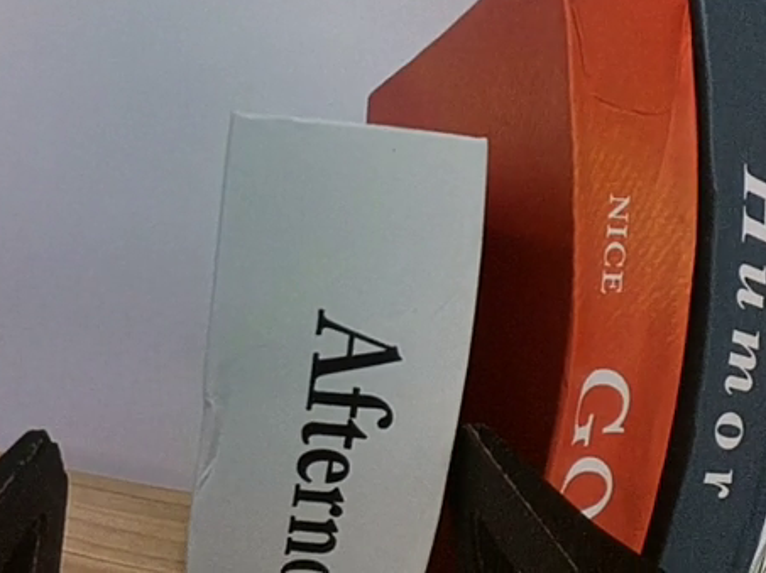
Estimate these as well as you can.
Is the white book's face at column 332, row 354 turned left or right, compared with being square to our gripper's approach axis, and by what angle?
1 deg left
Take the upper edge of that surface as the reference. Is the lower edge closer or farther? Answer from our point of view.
farther
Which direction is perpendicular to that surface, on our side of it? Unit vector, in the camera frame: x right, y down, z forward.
(0.20, 0.11, -0.97)
